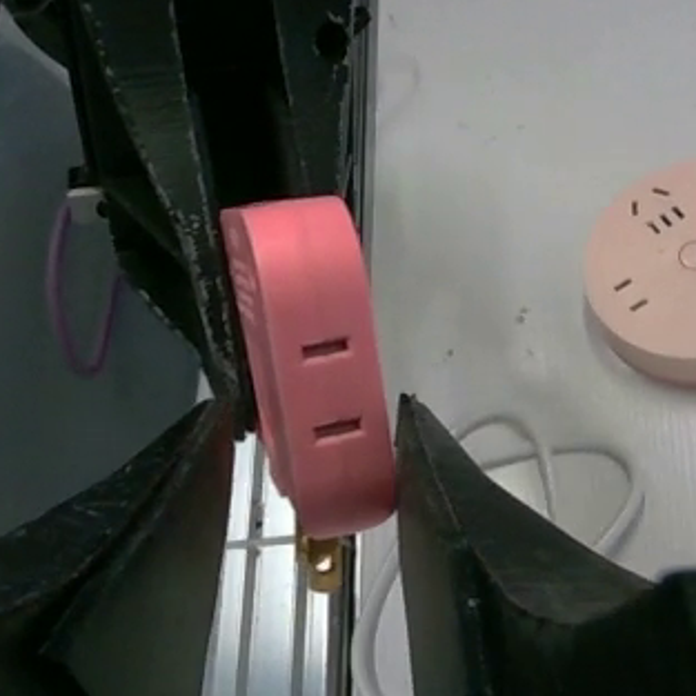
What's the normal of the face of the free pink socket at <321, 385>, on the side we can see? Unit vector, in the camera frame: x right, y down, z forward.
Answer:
x=0.19, y=0.20, z=-0.96
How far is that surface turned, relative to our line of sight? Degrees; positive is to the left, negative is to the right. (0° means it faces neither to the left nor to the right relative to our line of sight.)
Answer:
-10
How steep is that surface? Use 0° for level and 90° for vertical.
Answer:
52°
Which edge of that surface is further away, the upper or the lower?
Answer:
lower
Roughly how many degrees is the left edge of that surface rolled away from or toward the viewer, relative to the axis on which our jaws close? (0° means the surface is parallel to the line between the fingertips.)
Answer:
11° toward
